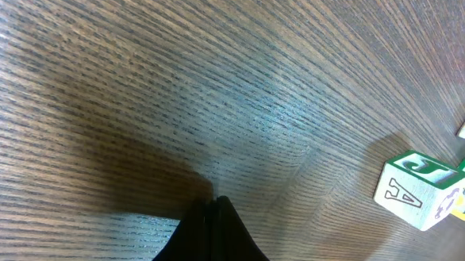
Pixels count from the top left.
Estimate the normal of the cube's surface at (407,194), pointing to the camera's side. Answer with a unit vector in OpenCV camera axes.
(-0.85, 0.22, -0.48)
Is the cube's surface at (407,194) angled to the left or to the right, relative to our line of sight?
To the left
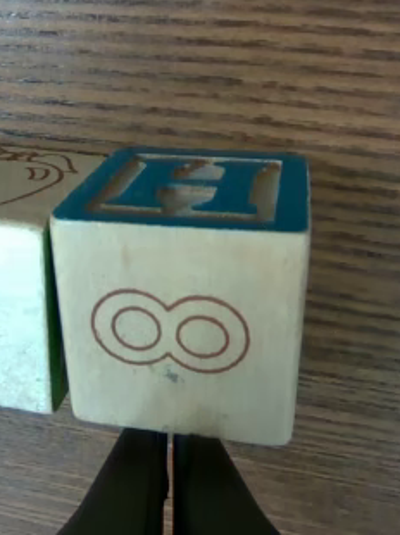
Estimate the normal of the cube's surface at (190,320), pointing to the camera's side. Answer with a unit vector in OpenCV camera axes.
(-0.10, 0.48, -0.87)
